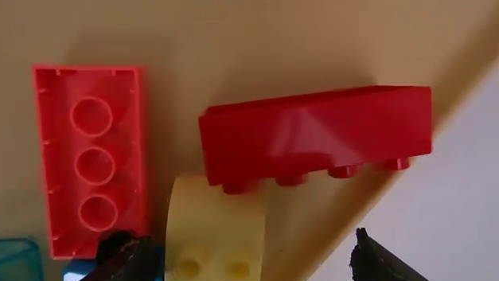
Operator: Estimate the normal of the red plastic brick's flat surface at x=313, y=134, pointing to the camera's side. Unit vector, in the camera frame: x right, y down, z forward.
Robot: x=0.03, y=0.17, z=-0.99
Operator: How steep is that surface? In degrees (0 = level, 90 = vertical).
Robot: 2 deg
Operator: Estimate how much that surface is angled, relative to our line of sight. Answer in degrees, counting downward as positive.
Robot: 9
